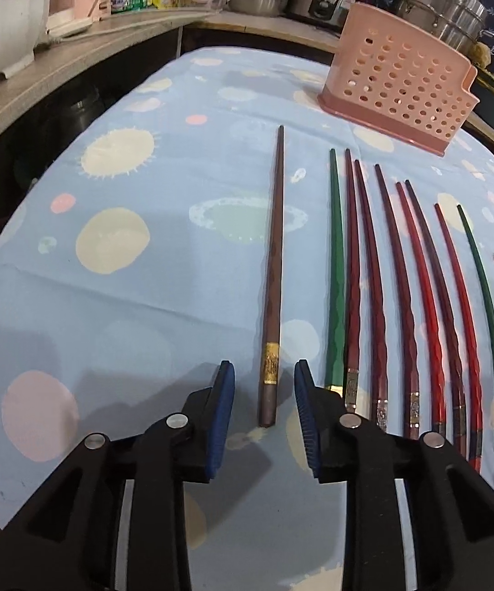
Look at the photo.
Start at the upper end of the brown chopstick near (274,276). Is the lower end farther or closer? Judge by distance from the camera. closer
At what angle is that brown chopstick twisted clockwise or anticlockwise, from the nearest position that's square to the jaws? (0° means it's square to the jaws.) clockwise by 5°
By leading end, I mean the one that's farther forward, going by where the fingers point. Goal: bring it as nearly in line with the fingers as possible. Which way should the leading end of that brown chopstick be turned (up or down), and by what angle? turn it down by 48°
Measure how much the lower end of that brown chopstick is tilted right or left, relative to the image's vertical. left by 3°
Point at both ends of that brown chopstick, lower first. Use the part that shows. (265,427) and (281,125)
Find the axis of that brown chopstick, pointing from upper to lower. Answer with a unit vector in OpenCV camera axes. (-0.09, 0.89, -0.44)
